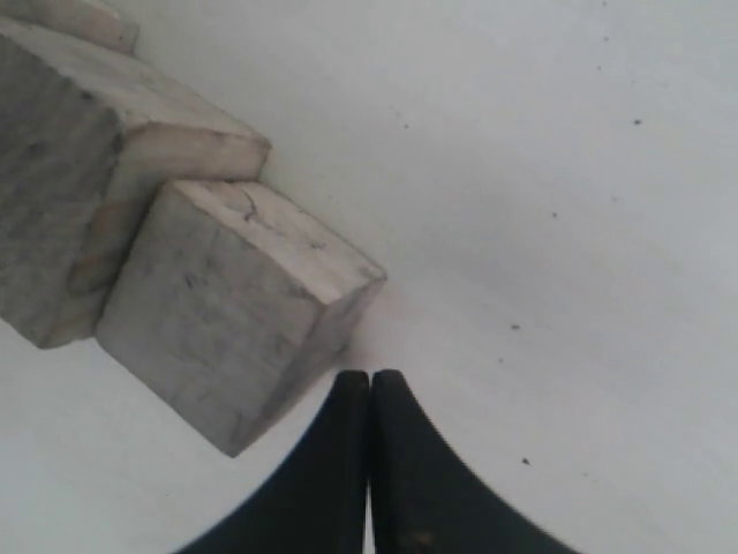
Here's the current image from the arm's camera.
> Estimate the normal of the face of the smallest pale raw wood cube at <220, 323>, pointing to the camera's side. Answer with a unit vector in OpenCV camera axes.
x=-0.31, y=0.15, z=-0.94
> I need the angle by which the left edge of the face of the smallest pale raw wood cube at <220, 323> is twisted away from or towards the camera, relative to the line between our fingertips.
away by 20°
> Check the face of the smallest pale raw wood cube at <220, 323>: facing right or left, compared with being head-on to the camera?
left
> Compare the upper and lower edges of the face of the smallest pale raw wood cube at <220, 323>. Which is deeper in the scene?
lower
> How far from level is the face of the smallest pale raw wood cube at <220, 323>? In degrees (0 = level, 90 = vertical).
1°
